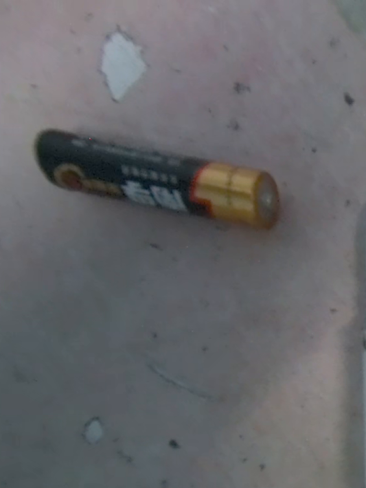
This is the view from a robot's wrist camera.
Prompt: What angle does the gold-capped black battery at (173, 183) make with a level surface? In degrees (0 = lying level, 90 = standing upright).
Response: 0°.

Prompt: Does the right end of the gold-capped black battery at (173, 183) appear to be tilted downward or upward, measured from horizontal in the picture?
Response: Down.

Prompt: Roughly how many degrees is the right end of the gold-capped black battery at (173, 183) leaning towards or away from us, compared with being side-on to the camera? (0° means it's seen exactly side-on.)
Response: 38° towards.

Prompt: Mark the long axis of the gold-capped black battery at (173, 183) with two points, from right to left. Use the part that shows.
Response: (279, 205) and (35, 154)

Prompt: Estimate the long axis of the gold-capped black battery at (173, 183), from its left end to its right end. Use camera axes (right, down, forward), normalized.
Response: x=0.80, y=0.09, z=-0.59

